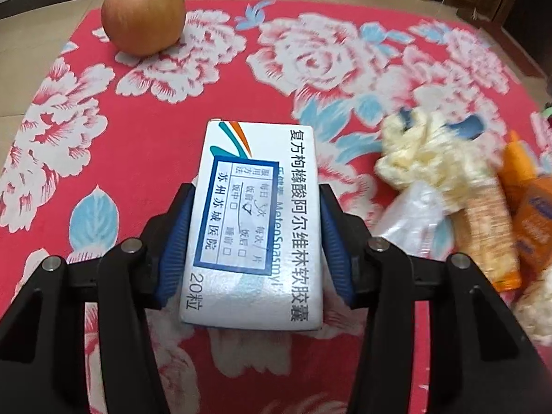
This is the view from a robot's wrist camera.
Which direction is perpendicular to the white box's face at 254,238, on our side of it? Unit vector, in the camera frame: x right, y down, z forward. x=0.12, y=-0.39, z=-0.91
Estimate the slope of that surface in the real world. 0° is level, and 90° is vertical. 1°
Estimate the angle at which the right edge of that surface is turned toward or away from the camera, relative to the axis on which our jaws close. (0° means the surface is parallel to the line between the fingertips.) Away by 3°
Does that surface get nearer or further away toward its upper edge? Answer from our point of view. Further away
